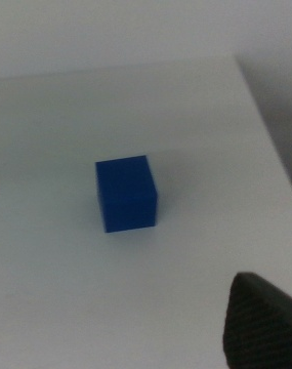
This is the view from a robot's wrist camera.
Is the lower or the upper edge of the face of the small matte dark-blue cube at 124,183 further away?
the upper edge
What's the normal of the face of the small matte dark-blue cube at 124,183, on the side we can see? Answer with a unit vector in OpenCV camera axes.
(-0.02, -0.60, -0.80)
